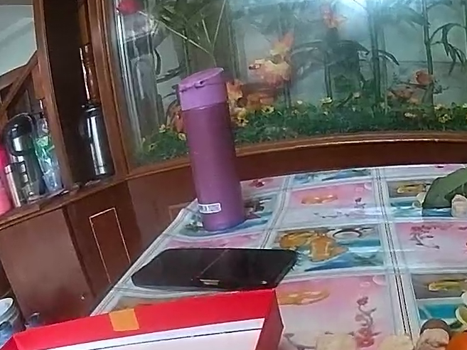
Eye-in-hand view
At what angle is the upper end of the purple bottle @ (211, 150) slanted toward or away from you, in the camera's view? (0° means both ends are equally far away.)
Toward me by 6 degrees

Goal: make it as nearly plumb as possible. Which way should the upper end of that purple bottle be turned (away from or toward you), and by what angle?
0 degrees

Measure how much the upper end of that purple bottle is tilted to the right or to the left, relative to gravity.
To the right by 1 degree

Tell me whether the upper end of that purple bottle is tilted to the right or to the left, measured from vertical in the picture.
To the left

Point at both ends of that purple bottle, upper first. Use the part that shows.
(201, 70) and (224, 229)

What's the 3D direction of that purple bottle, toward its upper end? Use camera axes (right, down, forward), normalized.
x=-0.16, y=-0.97, z=-0.17

